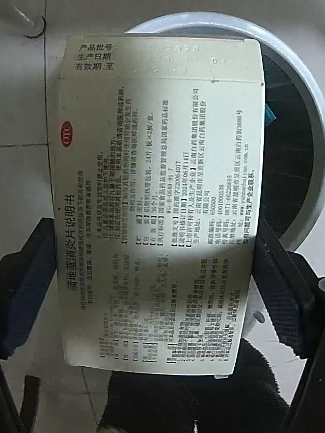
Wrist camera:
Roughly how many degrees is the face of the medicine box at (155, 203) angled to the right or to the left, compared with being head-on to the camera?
0 degrees

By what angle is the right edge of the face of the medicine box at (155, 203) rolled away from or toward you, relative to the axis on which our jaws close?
0 degrees

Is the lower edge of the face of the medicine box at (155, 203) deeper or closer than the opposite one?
deeper

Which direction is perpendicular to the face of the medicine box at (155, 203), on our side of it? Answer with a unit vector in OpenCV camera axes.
(0.03, 0.24, -0.97)

